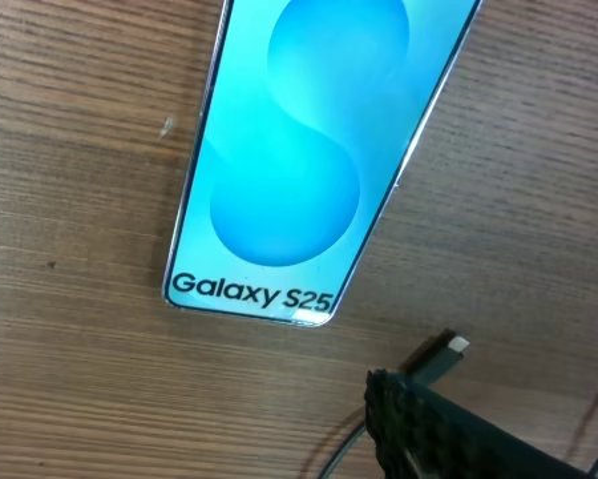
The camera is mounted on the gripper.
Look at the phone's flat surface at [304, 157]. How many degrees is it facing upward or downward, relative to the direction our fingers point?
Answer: Down by 4°
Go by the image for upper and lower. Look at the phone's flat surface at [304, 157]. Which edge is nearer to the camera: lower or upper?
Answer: Upper
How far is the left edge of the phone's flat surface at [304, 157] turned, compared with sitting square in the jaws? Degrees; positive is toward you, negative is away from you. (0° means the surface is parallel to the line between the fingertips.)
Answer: 2
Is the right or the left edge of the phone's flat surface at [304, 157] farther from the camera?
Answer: Right
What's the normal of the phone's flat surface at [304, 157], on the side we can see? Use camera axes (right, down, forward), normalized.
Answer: [0.26, 0.50, -0.83]
